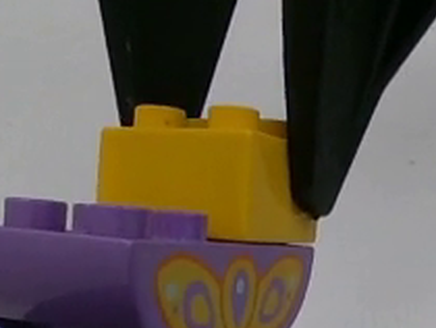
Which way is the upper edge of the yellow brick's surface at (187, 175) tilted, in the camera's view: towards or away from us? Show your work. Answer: Normal (right, down, forward): [-0.46, -0.14, -0.88]
Result: Away
